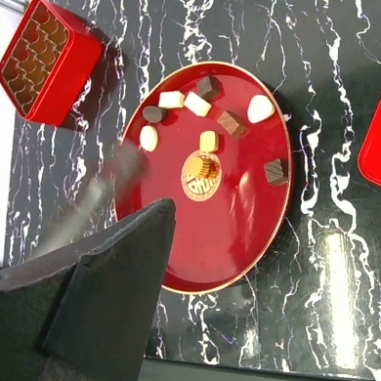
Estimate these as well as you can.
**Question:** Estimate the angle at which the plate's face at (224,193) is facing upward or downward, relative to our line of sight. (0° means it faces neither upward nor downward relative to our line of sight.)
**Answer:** 5 deg up

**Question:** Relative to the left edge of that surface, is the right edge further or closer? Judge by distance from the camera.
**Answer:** closer

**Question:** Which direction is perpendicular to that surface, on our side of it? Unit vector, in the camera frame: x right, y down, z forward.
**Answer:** [-0.69, -0.08, -0.72]

